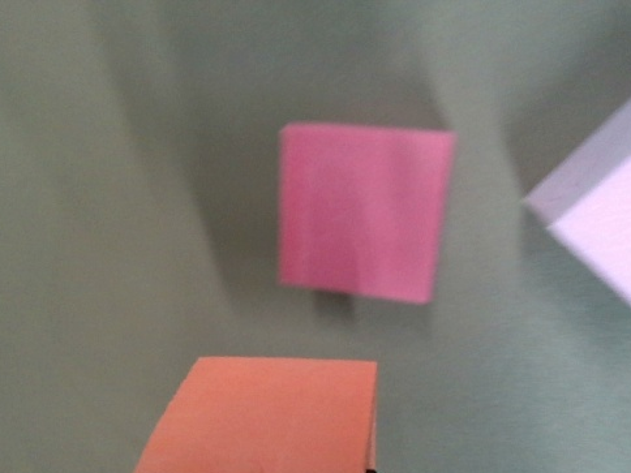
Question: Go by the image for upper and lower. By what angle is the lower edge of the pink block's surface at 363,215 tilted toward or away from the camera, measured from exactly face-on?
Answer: 10 deg away from the camera

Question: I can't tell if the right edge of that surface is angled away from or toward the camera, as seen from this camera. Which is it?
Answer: toward the camera

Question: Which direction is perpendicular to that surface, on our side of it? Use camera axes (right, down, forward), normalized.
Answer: x=-0.24, y=0.21, z=-0.95

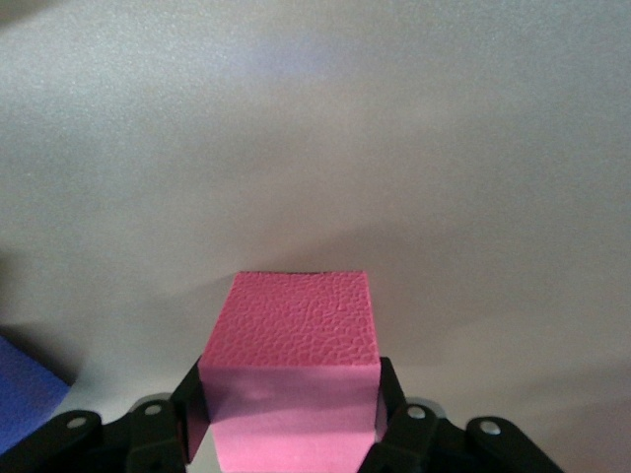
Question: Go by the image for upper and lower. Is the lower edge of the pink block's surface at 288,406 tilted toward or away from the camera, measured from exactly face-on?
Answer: away from the camera

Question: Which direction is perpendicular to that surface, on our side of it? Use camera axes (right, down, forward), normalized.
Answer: x=-0.03, y=0.44, z=-0.90

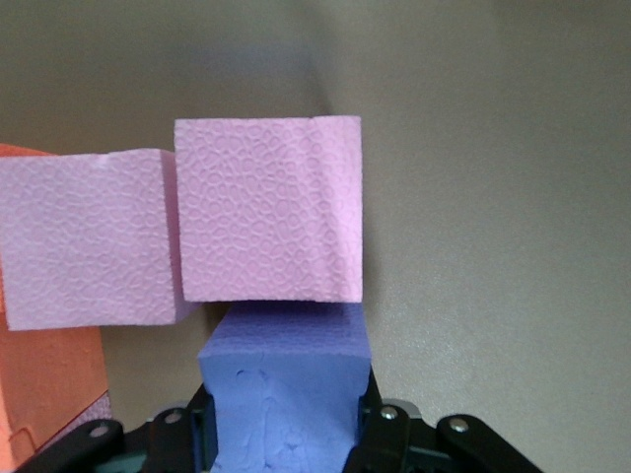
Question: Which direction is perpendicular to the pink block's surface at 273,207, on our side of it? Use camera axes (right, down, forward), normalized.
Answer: x=-0.04, y=0.07, z=-1.00

